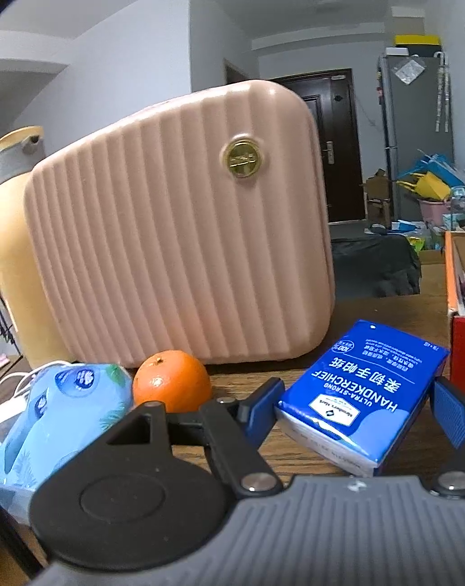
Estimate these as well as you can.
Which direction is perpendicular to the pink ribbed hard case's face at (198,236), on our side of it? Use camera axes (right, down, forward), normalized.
[-0.27, 0.39, -0.88]

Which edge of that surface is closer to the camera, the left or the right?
the right edge

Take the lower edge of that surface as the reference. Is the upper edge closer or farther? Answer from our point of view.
closer

